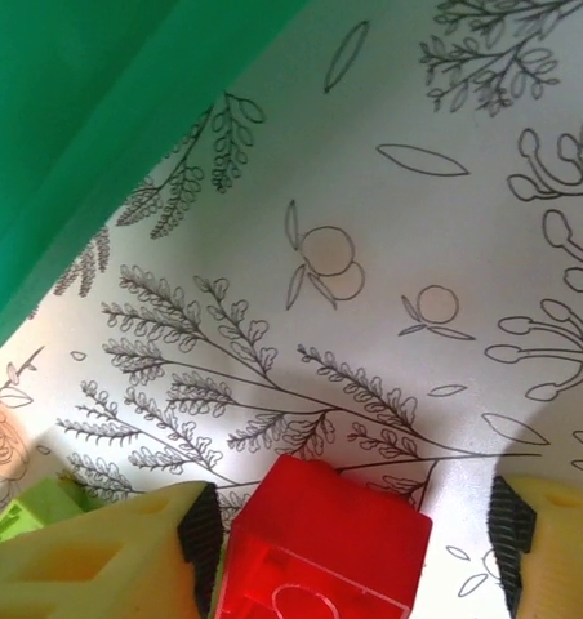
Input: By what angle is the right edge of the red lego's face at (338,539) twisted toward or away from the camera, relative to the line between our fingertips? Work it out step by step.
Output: Normal (right, down, forward): [0.12, -0.85, -0.52]
Line between the fingertips: [0.99, -0.02, -0.11]
Result: away by 11°
